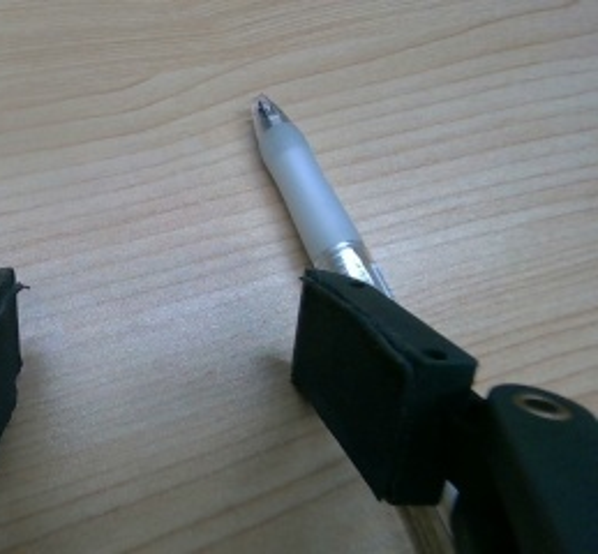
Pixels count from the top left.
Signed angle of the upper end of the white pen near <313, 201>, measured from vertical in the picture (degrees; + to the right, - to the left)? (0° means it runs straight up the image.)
-30
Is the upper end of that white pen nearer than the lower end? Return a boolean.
False
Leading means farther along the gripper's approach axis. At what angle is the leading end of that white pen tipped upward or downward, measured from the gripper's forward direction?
Up by 41°
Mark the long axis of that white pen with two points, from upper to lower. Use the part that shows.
<254, 100> and <372, 304>
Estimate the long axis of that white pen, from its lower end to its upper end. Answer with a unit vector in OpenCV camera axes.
x=-0.39, y=-0.83, z=0.39
